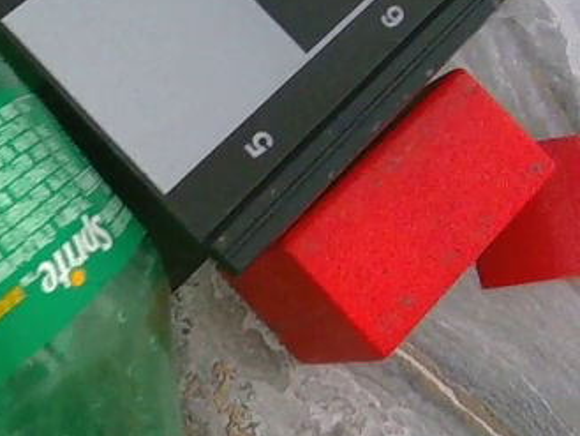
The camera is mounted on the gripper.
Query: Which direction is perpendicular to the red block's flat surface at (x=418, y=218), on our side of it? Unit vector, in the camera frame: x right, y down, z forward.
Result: (0.50, -0.19, -0.85)
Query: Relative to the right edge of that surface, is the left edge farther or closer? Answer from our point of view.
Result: closer
